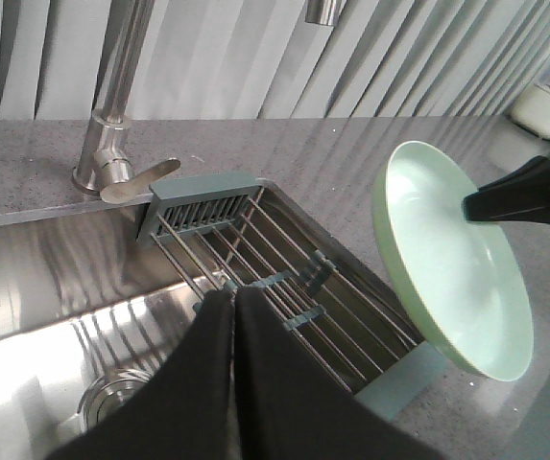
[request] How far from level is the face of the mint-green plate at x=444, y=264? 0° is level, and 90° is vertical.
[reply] 24°.
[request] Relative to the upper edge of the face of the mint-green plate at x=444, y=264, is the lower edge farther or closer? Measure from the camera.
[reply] Closer.
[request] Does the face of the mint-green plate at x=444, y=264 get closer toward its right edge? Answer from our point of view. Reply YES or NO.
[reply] NO
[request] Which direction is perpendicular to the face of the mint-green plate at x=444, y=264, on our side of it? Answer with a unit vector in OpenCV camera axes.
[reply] (0.59, -0.39, -0.70)
